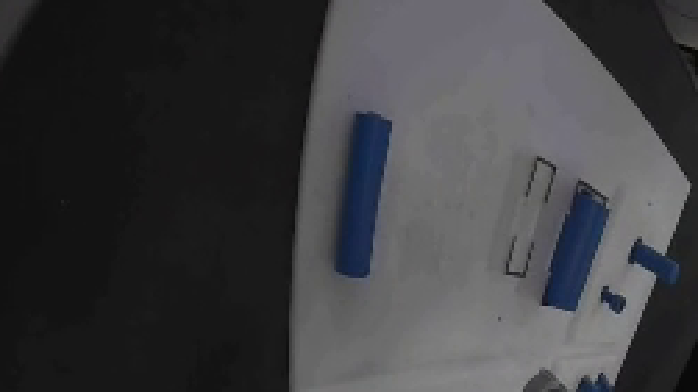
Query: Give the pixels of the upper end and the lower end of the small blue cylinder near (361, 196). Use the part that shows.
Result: (375, 114) and (351, 277)
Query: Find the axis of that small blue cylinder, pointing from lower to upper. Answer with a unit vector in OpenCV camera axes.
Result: x=0.14, y=-0.98, z=-0.11
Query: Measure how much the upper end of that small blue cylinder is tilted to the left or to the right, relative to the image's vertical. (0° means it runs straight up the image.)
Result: right by 8°
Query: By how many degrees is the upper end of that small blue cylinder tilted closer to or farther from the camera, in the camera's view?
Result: closer by 6°
